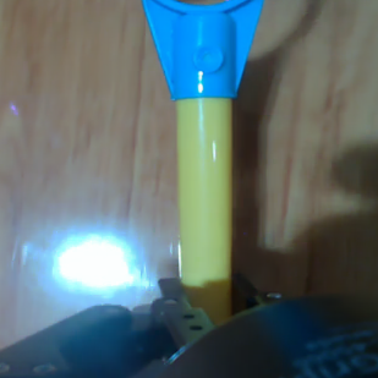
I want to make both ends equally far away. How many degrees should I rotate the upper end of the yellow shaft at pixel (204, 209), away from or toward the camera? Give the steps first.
Ends: upper (201, 98); lower (208, 323)
Axis, lower to upper (right, down, forward): [-0.03, -1.00, -0.05]
Result: Turn it away from the camera by 5°.

